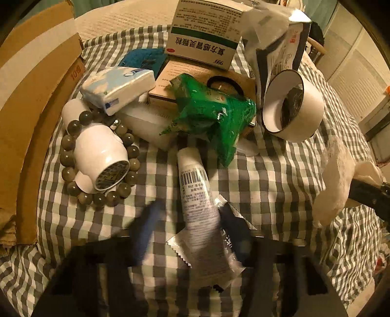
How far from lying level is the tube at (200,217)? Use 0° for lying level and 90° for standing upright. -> 5 deg.
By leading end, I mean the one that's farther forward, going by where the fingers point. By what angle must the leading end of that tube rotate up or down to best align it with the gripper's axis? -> Turn it down by 61 deg.
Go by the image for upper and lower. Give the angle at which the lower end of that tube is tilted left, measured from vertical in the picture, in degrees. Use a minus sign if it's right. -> -11
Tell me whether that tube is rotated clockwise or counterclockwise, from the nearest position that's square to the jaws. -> Counterclockwise.
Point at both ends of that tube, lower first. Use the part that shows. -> (213,286) and (186,147)
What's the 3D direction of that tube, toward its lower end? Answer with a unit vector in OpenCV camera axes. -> x=0.20, y=0.94, z=-0.27
